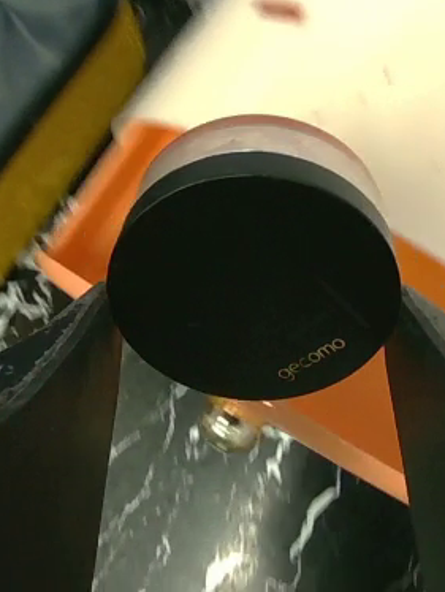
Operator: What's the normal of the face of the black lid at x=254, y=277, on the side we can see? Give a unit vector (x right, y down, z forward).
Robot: [-0.10, 0.60, -0.80]
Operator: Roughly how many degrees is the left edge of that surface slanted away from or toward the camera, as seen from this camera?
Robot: 4° away from the camera
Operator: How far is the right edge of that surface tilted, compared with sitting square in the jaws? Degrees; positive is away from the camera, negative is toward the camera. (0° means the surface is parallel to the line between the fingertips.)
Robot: -2
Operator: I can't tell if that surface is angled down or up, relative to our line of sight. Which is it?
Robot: down
